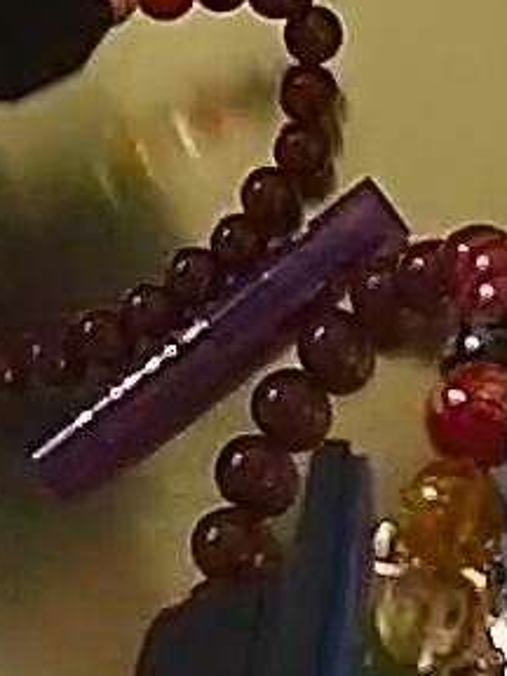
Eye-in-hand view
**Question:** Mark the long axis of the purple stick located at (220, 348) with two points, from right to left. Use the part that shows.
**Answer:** (394, 207) and (46, 489)

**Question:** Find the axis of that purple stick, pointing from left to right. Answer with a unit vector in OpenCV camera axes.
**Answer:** x=0.78, y=-0.63, z=-0.06

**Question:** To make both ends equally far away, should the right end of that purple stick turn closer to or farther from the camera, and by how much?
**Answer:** Turn it farther from the camera by 5°

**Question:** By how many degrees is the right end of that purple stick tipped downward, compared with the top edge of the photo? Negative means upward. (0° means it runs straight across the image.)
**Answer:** -39

